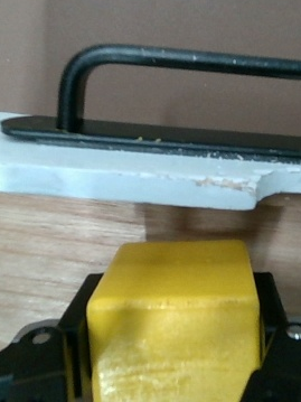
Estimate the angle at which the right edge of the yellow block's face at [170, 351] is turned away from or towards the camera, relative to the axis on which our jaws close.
3 degrees away
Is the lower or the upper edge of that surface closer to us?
upper
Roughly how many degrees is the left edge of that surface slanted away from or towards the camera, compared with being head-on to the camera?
1 degree away
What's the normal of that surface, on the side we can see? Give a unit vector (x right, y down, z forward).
x=-0.07, y=0.26, z=-0.96
